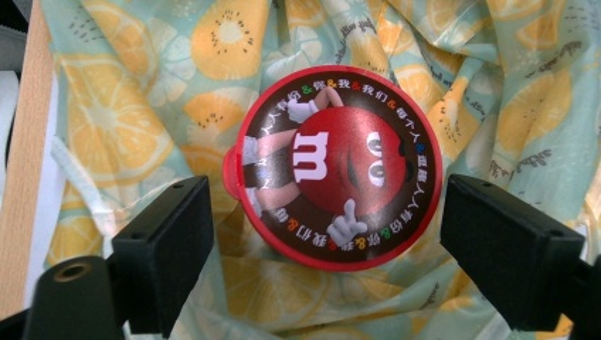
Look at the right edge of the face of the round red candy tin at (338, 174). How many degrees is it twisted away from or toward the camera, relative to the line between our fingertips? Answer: 4° away
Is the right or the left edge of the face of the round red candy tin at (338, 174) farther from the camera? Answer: Right
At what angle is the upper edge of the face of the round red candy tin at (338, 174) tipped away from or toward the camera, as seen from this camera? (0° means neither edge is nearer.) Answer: 8° away
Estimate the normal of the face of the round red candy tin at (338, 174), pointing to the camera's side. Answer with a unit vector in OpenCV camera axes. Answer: (0.08, -0.15, -0.99)
